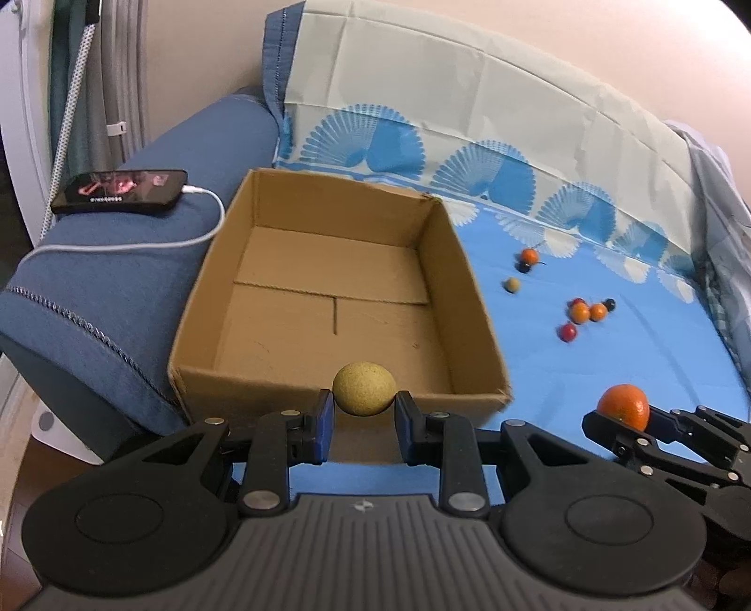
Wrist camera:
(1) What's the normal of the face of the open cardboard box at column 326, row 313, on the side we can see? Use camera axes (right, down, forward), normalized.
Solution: (0.23, -0.67, -0.71)
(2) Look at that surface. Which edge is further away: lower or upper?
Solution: The upper edge
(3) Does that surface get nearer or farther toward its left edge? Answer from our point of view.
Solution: Nearer
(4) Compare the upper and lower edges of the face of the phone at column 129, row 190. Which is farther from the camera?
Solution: The upper edge
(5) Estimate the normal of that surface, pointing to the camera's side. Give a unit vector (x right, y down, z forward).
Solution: (0.28, -0.65, -0.71)
